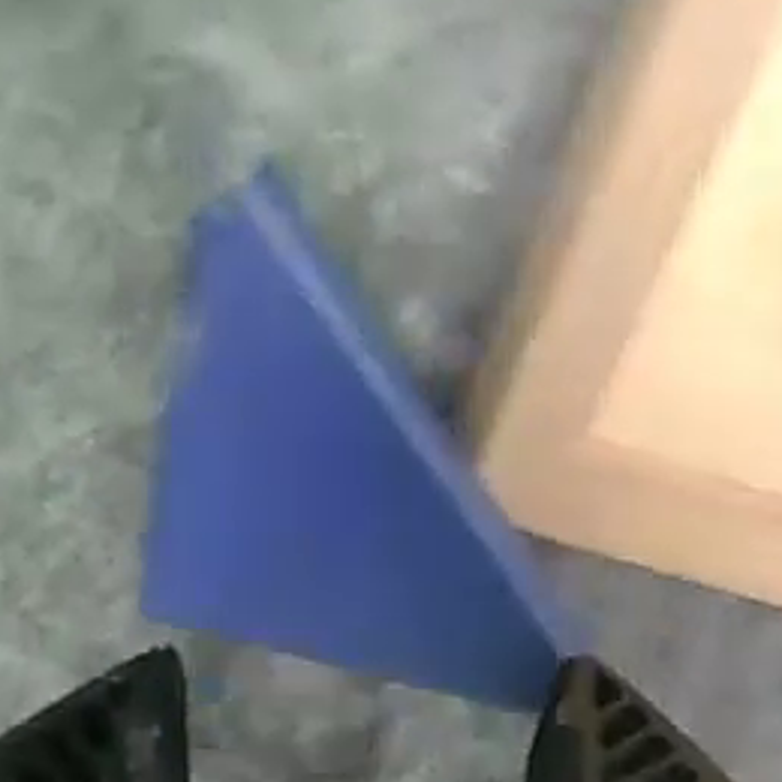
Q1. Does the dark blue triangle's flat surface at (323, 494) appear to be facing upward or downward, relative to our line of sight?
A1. Down.

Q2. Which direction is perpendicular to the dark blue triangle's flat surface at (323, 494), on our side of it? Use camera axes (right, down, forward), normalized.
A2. (0.04, 0.34, -0.94)

